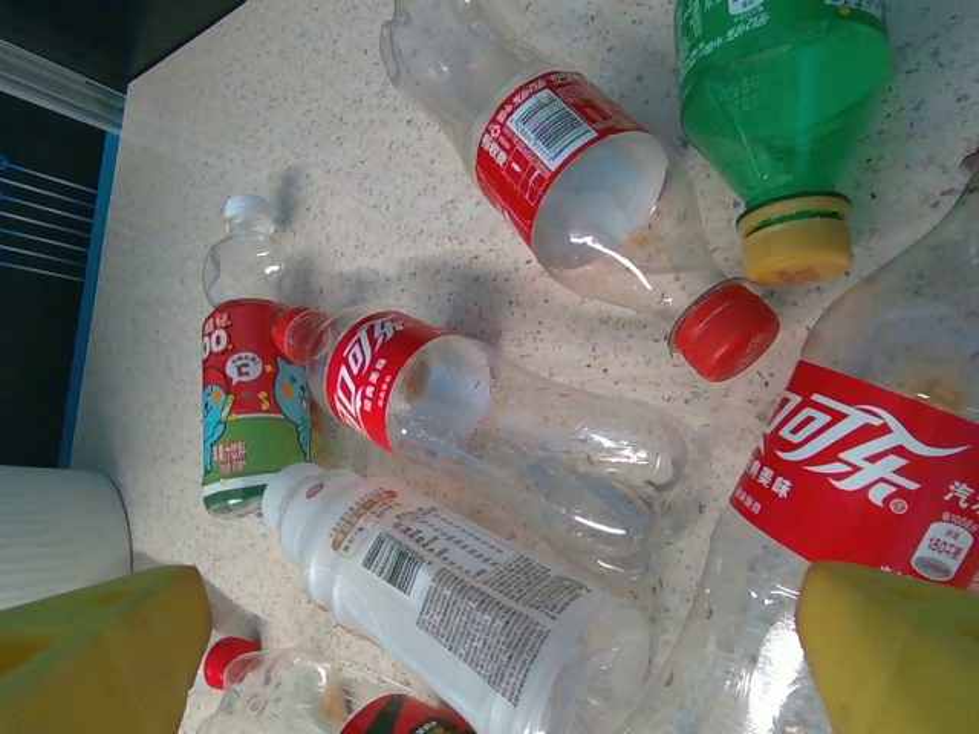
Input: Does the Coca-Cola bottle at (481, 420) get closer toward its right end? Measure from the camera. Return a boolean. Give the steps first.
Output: Ends: right (685, 522); left (279, 318)
Axis, left to right (right, down, forward): [0.75, 0.32, -0.57]
Result: true
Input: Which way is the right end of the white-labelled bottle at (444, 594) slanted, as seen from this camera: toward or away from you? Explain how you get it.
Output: Ends: right (632, 715); left (271, 481)
Axis, left to right (right, down, forward): [0.75, 0.22, -0.63]
Result: toward
